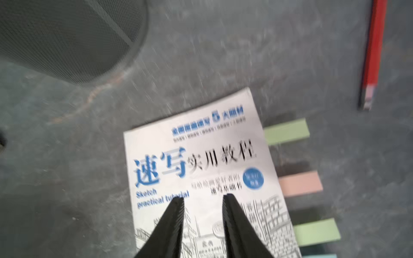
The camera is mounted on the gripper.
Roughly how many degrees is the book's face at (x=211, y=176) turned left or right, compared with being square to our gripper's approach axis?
16° left
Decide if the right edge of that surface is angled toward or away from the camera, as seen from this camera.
toward
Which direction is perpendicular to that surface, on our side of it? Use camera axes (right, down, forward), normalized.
[-0.21, -0.13, -0.97]
